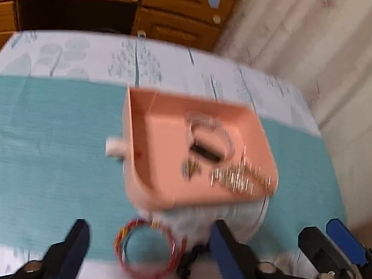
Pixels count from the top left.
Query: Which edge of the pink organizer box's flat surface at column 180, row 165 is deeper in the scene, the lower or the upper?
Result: Upper.
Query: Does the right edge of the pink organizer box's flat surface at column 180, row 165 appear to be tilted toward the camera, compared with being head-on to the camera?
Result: No.
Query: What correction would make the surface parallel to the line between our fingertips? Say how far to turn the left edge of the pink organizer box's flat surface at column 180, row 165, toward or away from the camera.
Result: Turn it 12 degrees away from the camera.
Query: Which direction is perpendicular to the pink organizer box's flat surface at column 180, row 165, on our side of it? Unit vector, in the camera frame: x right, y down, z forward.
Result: [0.37, -0.51, -0.78]
